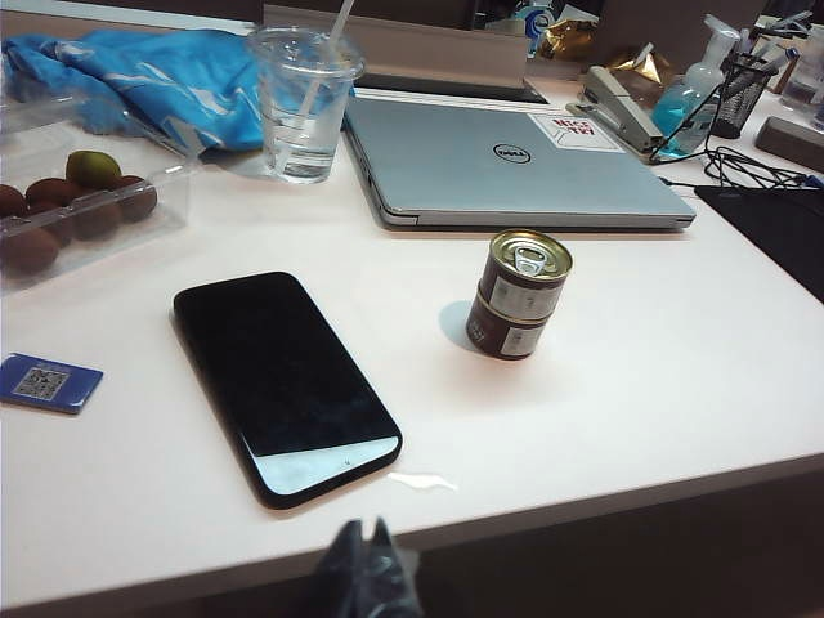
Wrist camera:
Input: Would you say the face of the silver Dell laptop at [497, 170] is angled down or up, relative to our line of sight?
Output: Up
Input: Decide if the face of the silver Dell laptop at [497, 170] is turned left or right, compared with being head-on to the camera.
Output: Right
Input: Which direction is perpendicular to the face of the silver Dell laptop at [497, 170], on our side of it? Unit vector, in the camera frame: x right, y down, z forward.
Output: (0.19, -0.74, -0.64)
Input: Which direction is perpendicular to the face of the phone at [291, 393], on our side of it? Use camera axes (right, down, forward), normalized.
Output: (0.19, -0.73, -0.65)
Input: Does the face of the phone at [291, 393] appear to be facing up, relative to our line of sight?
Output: Yes
